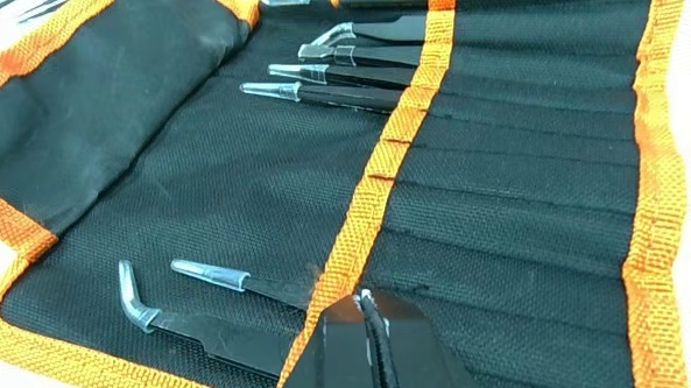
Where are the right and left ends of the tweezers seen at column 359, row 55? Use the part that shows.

column 420, row 58 and column 298, row 53

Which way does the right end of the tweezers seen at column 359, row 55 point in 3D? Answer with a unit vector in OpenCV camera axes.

[0.93, 0.15, -0.34]

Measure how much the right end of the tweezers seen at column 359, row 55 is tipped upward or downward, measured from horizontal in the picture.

2 deg down

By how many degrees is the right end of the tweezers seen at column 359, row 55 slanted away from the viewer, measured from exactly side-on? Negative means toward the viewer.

-21

